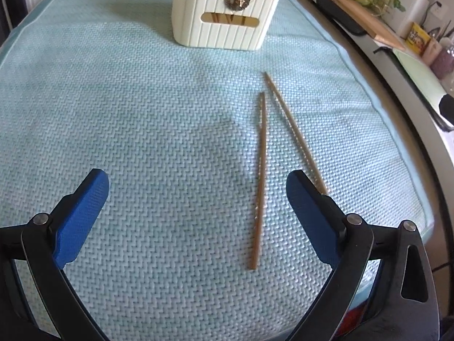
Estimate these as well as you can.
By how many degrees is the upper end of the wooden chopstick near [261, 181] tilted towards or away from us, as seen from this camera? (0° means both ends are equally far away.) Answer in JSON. {"direction": "away", "degrees": 31}
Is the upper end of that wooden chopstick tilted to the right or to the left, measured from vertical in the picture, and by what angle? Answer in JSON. {"direction": "right", "degrees": 3}
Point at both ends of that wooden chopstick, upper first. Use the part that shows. [262, 92] and [253, 269]
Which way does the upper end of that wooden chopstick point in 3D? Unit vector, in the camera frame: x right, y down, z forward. (0.11, -0.87, 0.48)
